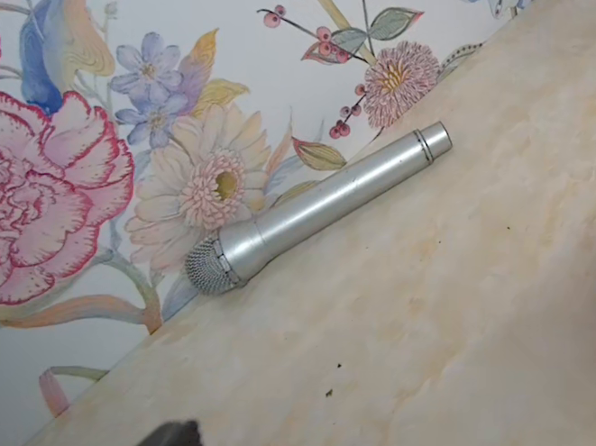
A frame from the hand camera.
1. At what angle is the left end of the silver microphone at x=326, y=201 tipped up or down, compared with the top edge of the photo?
30° down.
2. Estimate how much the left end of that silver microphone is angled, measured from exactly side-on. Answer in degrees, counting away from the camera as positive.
7
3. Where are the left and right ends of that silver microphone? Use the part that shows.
x=189, y=281 and x=447, y=131
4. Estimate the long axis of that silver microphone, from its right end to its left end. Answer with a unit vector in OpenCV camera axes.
(-0.86, 0.47, 0.17)
